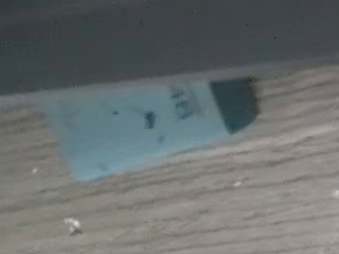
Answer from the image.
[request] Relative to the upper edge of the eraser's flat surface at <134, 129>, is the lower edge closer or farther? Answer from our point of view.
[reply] Farther
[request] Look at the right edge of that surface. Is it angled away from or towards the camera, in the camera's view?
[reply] Towards the camera
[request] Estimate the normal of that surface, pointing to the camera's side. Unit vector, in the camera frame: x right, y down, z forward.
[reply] x=-0.63, y=0.37, z=-0.68
